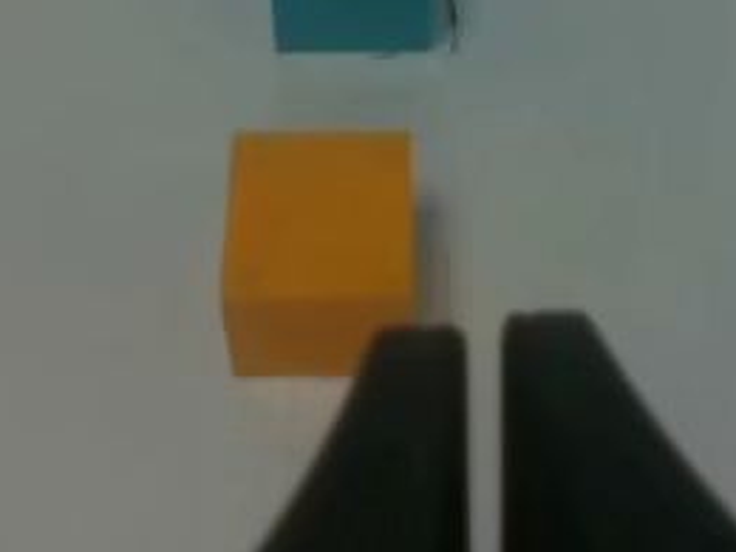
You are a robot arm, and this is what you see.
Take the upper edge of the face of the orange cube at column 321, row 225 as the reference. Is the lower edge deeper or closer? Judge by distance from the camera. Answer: closer
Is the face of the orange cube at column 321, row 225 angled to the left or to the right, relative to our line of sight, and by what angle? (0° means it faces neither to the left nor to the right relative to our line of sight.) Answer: left by 6 degrees
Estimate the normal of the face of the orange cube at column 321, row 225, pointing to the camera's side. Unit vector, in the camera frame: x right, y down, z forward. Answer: [-0.07, -0.44, -0.90]
